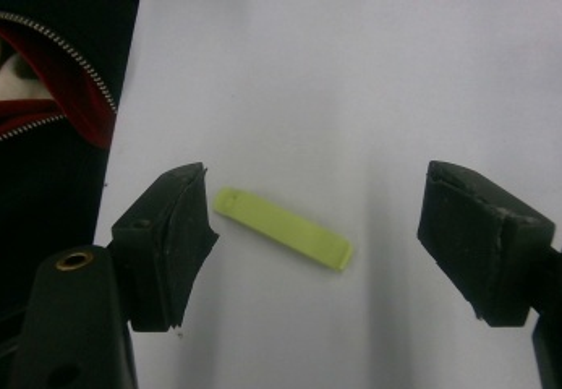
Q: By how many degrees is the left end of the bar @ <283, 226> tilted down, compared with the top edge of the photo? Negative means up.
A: -27
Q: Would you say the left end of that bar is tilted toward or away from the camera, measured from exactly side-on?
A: away from the camera
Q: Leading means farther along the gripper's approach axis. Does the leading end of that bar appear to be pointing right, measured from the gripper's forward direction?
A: nope
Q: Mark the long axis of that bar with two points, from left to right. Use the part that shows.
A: <218, 192> and <349, 260>
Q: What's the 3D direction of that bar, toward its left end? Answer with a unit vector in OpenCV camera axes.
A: (-0.87, -0.42, 0.27)
